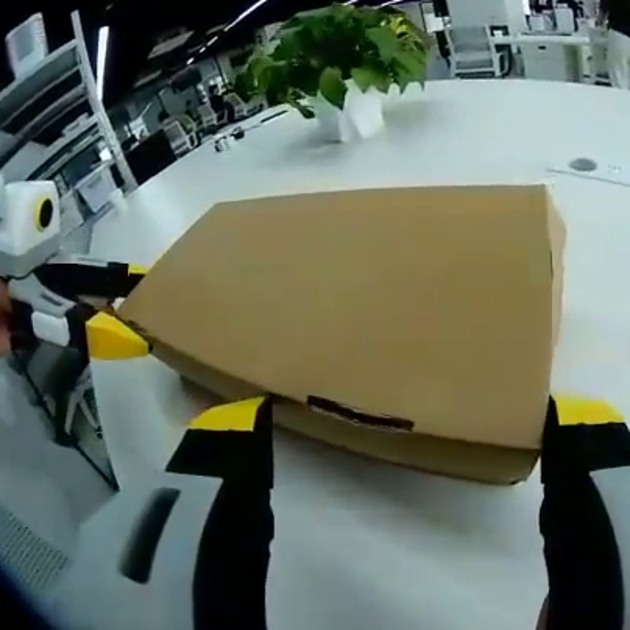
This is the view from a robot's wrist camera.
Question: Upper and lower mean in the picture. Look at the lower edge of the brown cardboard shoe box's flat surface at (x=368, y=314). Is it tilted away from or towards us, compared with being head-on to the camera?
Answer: Towards.

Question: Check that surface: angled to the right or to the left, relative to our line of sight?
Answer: Left.

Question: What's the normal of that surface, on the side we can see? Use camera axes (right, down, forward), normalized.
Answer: [-0.40, -0.62, -0.67]

